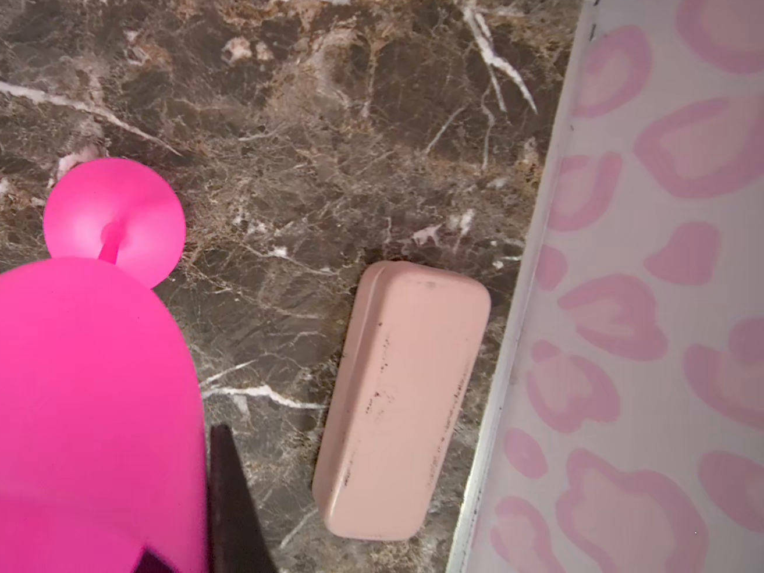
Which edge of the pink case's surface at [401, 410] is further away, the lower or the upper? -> Lower.
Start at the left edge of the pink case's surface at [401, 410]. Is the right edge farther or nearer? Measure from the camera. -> Farther.
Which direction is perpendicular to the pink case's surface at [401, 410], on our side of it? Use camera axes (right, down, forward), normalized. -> (0.49, 0.29, -0.82)
